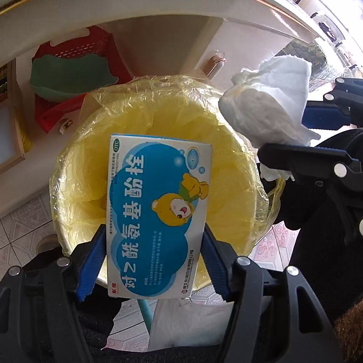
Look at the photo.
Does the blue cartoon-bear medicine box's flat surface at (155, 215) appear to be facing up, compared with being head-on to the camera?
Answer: no
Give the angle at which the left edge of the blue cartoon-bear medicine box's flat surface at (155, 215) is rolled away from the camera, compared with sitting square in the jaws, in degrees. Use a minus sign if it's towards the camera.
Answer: -4
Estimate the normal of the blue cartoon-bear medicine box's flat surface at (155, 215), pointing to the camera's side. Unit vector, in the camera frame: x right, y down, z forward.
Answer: [0.23, 0.08, -0.97]
